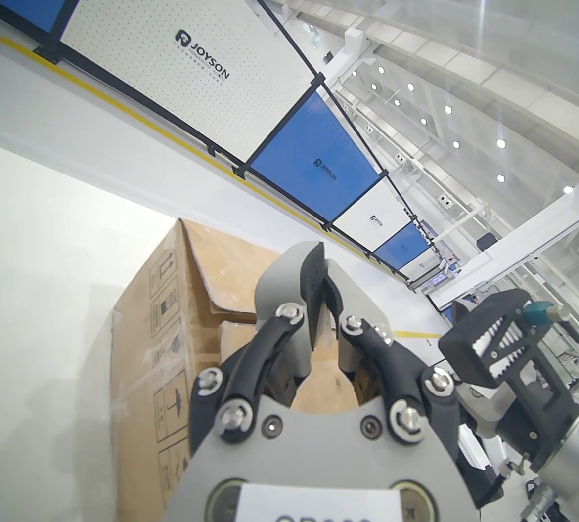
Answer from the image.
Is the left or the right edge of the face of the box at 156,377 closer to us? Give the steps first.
Normal (right, down, forward): [-0.67, -0.25, -0.70]
Result: Right.
